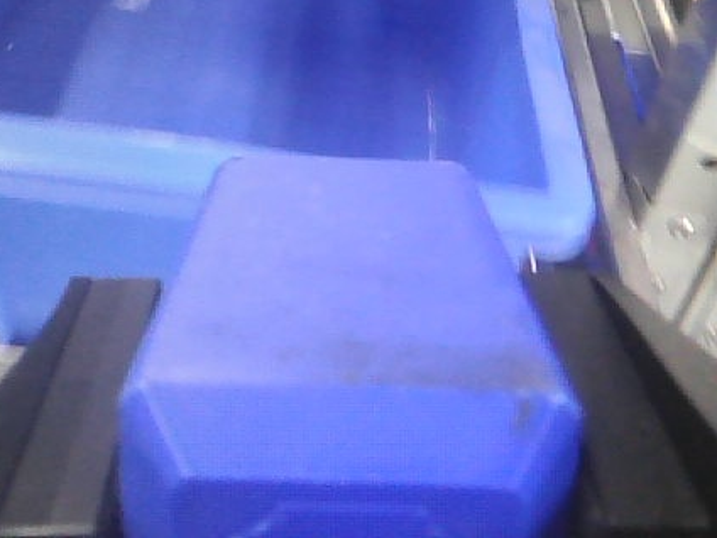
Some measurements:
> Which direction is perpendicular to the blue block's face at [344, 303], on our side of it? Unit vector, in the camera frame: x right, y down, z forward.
x=0.06, y=-0.84, z=-0.55
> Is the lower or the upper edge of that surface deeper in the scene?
Upper.
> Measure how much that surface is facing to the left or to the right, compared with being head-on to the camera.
5° right.
